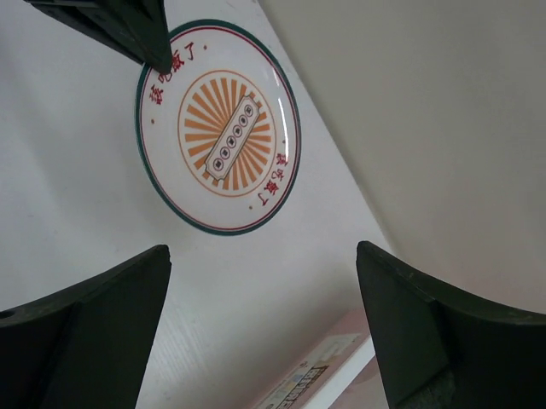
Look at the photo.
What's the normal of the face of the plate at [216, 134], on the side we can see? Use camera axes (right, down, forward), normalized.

x=0.51, y=-0.06, z=-0.86

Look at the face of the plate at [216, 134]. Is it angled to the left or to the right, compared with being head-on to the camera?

to the right

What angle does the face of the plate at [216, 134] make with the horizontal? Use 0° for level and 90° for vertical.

16 deg

